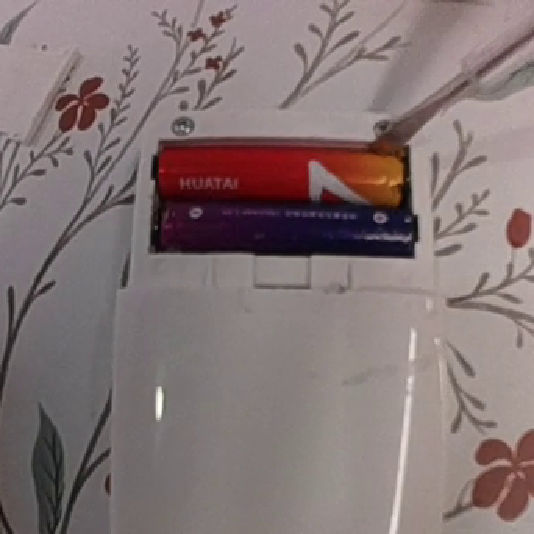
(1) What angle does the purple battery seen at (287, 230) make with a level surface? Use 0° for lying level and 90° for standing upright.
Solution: 5°.
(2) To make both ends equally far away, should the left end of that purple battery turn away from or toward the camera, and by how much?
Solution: 0°.
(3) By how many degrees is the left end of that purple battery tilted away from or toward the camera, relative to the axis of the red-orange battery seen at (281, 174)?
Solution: Away from the camera by 1°.
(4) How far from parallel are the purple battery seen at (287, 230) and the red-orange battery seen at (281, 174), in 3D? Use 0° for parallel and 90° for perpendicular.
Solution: 1°.
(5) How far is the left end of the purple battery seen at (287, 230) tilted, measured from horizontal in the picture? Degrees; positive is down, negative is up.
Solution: -2
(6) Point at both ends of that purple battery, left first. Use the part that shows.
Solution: (160, 228) and (414, 237)
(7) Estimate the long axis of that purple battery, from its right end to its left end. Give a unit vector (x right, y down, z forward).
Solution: x=-1.00, y=-0.03, z=0.04
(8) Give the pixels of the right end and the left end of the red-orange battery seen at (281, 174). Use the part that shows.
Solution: (405, 181) and (158, 173)
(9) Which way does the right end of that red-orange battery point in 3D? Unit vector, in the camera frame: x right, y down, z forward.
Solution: x=1.00, y=0.03, z=-0.02
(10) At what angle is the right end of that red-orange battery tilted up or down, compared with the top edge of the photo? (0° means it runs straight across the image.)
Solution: Down by 2°.
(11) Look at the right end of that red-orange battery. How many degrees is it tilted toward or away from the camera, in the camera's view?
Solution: 0°.
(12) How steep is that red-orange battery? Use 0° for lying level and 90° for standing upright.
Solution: 6°.
